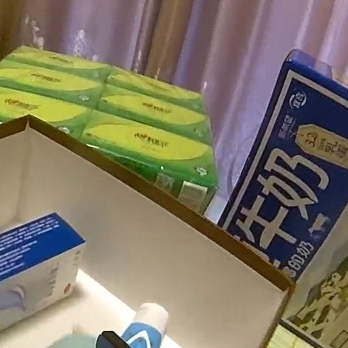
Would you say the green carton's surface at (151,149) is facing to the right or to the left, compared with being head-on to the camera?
right
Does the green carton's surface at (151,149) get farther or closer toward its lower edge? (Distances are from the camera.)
closer
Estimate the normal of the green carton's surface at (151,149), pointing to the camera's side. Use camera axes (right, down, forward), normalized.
(0.33, -0.80, -0.50)
